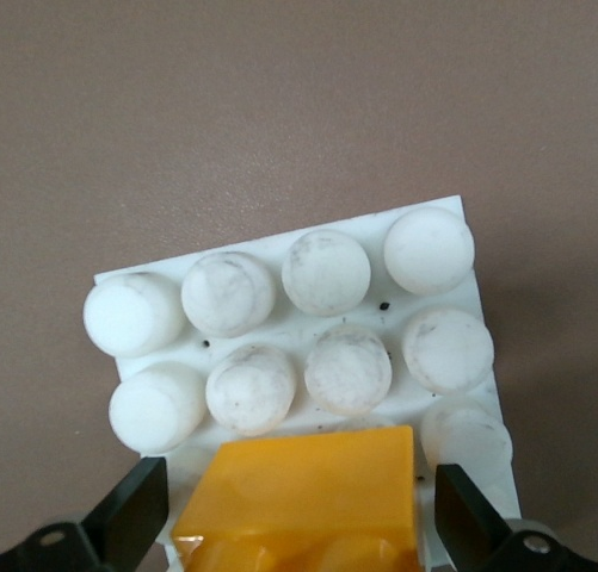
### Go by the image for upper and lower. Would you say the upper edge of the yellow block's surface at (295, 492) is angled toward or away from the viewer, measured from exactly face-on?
away

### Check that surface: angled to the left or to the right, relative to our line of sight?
left

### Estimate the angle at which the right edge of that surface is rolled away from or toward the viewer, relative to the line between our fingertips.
toward by 7 deg

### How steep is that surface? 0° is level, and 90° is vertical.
77 deg

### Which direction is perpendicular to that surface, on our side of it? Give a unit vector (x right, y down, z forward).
[-0.17, -0.94, -0.29]

